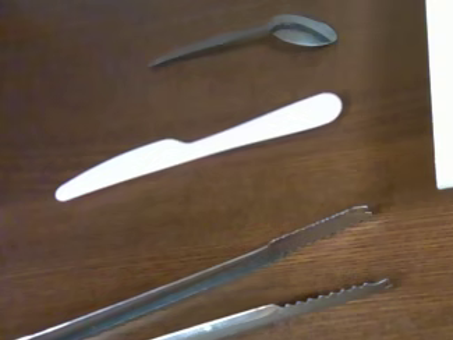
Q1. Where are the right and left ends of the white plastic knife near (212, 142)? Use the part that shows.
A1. (342, 105) and (50, 188)

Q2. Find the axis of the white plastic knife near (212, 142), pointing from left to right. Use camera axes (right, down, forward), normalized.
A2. x=0.86, y=-0.29, z=-0.43

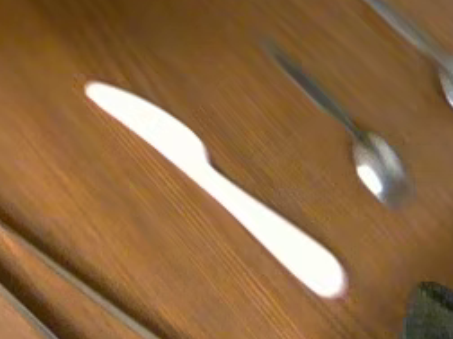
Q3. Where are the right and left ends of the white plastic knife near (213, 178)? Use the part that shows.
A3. (342, 293) and (95, 73)

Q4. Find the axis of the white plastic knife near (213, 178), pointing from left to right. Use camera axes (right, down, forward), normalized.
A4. x=0.74, y=0.66, z=-0.12

